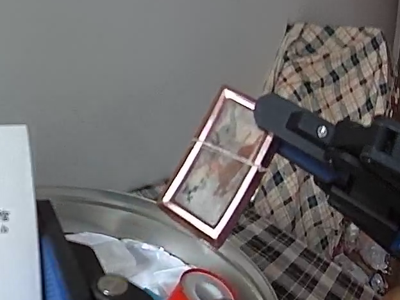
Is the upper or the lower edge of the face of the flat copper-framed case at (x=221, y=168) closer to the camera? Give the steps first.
Normal (right, down, forward): x=-0.22, y=-0.28, z=-0.93
Result: lower
